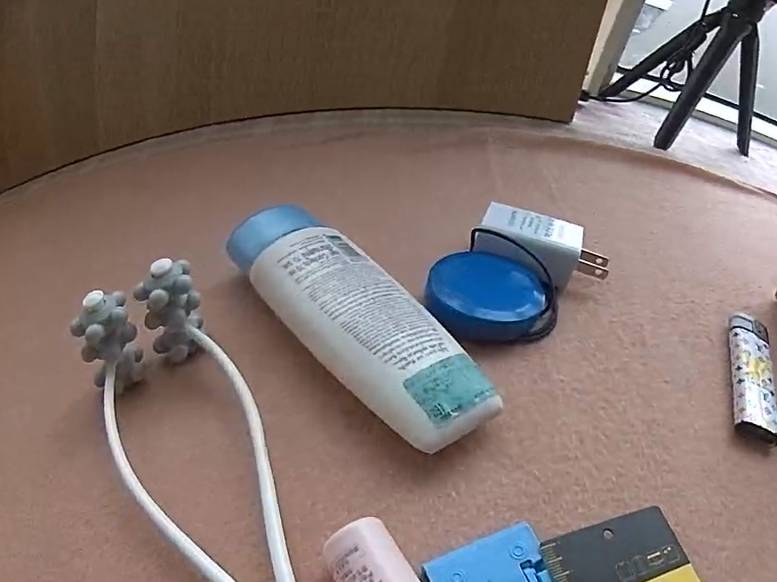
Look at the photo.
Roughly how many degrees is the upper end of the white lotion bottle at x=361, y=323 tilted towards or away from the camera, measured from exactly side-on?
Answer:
away by 36 degrees
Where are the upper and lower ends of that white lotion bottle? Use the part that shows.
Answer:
x=250, y=214 and x=472, y=438
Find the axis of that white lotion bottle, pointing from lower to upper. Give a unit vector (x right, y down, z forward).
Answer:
[-0.59, -0.58, 0.55]
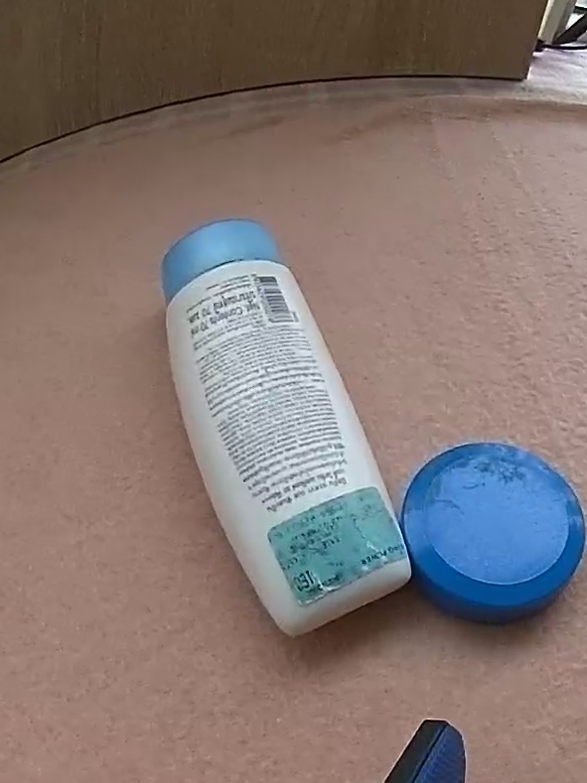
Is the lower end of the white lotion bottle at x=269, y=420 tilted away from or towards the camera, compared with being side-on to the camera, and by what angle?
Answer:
towards by 38 degrees
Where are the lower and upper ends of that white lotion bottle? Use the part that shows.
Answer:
x=347, y=613 and x=214, y=221
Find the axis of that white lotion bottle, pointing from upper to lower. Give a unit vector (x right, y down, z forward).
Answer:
[0.31, 0.75, -0.58]
